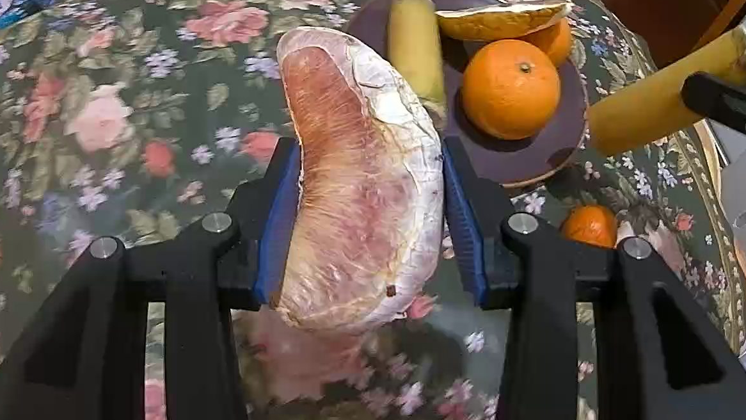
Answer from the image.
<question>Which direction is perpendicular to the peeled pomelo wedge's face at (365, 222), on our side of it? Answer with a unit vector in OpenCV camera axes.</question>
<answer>(-0.26, -0.23, -0.94)</answer>
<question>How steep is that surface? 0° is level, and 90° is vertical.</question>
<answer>29°</answer>
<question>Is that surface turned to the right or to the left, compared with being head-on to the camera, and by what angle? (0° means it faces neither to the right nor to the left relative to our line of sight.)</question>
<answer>left by 17°</answer>
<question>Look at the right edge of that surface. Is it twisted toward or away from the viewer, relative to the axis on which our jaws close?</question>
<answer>toward</answer>
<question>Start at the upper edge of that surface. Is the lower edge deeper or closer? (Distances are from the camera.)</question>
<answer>closer</answer>
